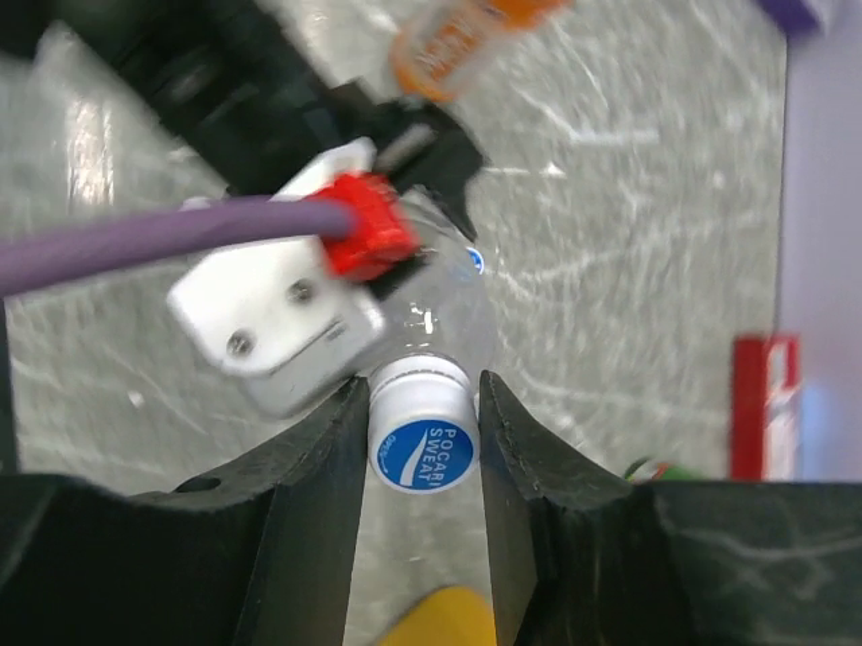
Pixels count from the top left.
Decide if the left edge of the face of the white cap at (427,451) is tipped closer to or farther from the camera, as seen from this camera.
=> closer
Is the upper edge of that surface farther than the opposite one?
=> no
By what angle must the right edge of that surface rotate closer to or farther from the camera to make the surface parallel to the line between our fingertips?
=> turn it 10° closer to the camera
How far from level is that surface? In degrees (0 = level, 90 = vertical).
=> 23°
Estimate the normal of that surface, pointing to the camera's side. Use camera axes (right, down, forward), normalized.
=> x=0.15, y=0.45, z=-0.88
